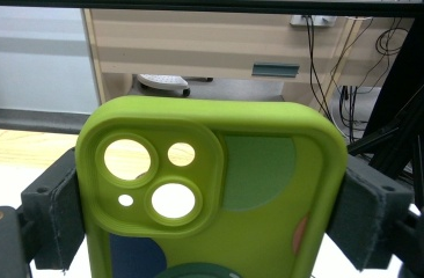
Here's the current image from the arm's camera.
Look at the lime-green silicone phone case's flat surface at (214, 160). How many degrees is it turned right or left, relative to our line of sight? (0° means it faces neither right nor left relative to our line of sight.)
right by 9 degrees

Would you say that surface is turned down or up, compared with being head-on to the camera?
down

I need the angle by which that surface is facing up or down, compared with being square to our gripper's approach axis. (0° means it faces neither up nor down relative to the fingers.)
down by 4 degrees

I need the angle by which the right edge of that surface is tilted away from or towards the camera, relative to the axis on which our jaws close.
0 degrees

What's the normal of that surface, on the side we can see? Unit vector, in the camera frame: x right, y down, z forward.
(0.13, 0.36, -0.92)

